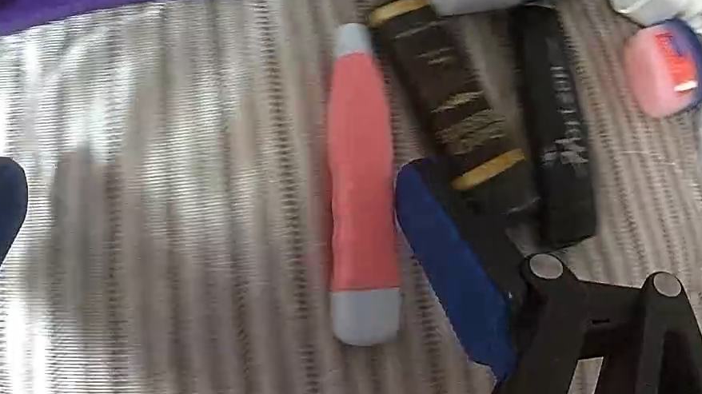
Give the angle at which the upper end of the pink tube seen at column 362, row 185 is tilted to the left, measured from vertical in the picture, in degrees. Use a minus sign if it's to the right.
1
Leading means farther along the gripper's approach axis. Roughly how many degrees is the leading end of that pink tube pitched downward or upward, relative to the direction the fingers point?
upward by 45 degrees
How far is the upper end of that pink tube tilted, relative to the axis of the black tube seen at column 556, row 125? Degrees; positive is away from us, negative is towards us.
-4
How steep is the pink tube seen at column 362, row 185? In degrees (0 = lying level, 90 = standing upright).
0 degrees
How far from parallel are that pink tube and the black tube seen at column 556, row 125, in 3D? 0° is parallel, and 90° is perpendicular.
4 degrees
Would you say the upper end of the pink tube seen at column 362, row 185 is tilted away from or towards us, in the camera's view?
away from us
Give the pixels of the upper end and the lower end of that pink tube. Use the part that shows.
column 353, row 23 and column 360, row 346
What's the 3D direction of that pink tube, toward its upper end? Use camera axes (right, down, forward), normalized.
(-0.03, -0.98, 0.18)
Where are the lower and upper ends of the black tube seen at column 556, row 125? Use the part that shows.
column 570, row 247 and column 528, row 5
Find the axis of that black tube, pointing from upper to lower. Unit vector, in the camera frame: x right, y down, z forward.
(0.00, 0.97, -0.24)
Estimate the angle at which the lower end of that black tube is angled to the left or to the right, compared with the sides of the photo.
to the right by 10 degrees
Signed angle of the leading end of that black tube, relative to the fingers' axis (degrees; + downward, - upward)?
-42
